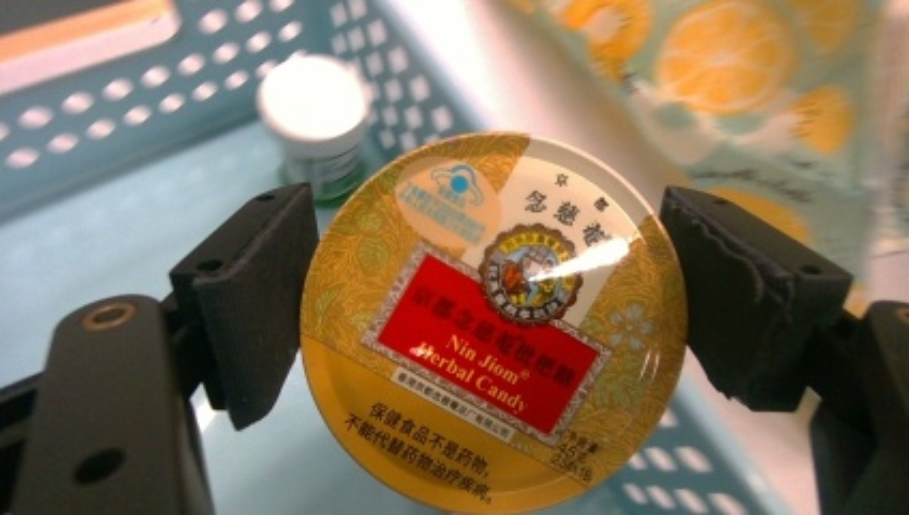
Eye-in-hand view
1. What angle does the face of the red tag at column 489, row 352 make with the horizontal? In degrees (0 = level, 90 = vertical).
26°
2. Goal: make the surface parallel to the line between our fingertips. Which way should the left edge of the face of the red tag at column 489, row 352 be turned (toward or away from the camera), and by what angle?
turn it 2° away from the camera
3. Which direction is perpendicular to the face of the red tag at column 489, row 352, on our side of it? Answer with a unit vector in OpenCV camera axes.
(0.04, 0.07, -1.00)
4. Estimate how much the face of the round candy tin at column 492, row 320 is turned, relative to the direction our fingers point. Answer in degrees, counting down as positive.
-15
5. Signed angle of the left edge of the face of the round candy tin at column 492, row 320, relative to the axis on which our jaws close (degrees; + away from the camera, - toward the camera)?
-3
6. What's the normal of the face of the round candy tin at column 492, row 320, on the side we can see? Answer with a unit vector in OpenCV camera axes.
(0.04, 0.05, -1.00)
